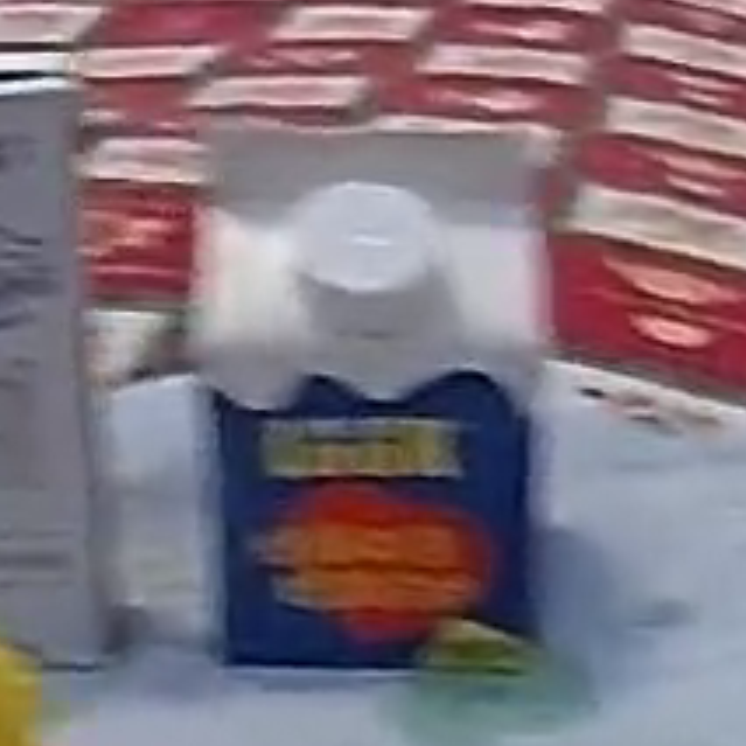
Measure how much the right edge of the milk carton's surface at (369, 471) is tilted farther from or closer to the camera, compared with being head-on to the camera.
0 degrees
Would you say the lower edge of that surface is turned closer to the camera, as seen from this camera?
No
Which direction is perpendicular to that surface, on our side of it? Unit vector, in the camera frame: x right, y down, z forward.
[0.00, 0.37, -0.93]
